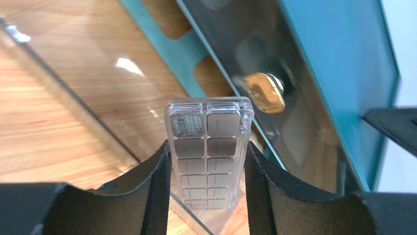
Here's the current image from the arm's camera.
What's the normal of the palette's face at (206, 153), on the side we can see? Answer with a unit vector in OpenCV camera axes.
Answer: x=0.04, y=0.61, z=-0.79
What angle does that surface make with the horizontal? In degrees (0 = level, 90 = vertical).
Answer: 52 deg
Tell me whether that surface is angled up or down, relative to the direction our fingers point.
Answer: up
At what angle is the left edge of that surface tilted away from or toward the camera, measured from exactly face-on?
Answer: toward by 3 deg
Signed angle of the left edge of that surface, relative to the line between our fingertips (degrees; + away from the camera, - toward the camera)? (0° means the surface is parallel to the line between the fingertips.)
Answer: -4
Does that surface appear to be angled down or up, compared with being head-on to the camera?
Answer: down
